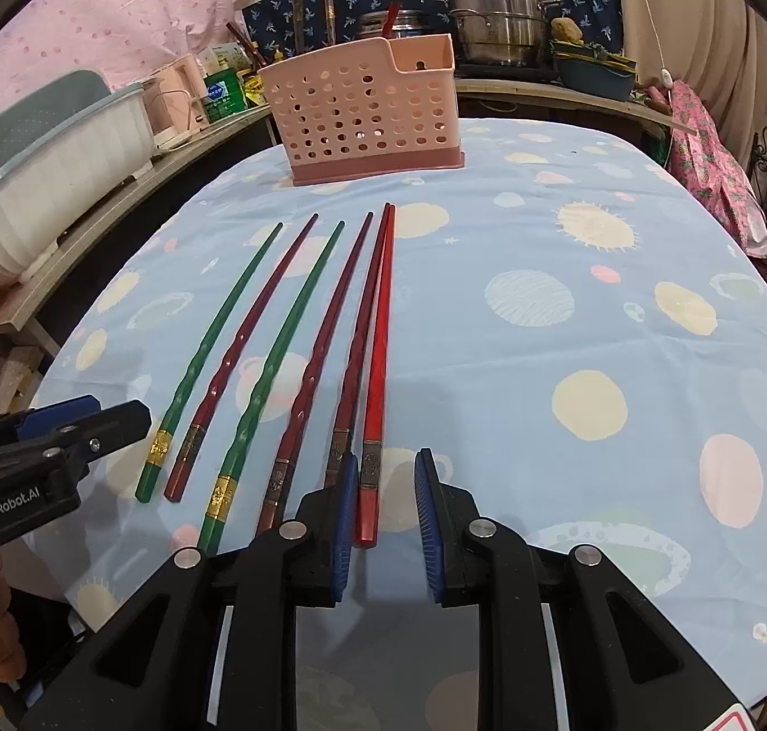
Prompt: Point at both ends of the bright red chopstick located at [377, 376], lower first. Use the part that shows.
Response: [366, 548] and [389, 204]

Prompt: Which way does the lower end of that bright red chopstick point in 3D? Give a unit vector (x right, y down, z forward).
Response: [-0.04, 0.78, -0.62]

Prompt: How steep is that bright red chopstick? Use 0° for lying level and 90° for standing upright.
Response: 1°.

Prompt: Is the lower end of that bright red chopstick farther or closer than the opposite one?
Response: Closer.

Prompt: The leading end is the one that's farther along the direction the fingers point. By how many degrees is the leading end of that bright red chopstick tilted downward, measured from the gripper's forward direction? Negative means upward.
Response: -39

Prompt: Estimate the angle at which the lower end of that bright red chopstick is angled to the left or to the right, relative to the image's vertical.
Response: 4° to the left.

